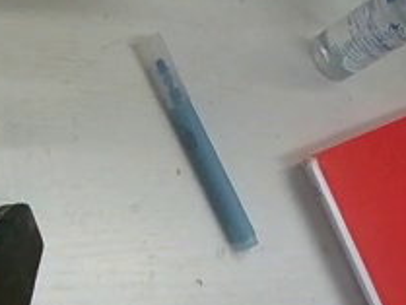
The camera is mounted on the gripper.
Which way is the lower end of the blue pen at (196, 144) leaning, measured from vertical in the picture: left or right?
right
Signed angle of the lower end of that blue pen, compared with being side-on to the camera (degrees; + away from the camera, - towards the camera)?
-8
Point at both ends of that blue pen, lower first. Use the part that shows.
(247, 249) and (145, 37)
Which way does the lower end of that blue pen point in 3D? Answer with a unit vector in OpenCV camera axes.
(0.43, 0.89, -0.11)
